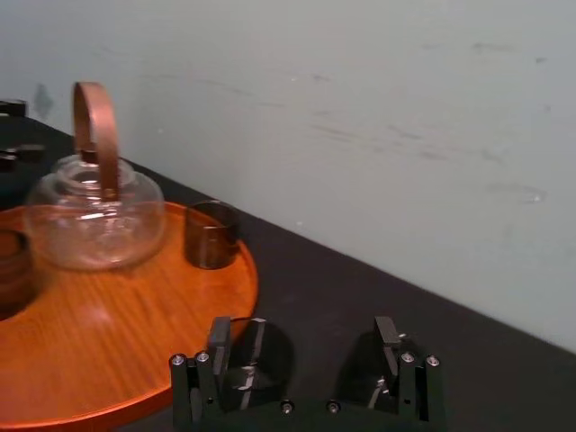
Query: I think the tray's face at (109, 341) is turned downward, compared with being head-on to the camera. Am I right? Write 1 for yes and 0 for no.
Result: 0
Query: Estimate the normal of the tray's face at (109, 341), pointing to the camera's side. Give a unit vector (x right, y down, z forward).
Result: x=0.16, y=-0.88, z=-0.45
